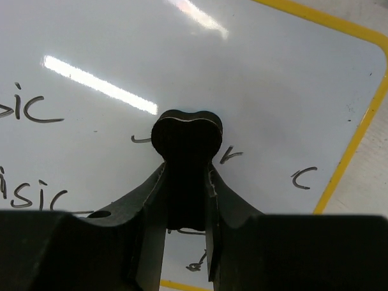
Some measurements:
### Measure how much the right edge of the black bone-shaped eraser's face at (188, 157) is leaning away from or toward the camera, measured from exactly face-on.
9 degrees toward the camera

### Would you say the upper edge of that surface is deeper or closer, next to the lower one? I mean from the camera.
closer

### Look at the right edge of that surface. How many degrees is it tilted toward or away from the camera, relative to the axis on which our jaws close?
7 degrees toward the camera

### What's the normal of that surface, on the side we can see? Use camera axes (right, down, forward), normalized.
[-0.13, 0.32, -0.94]

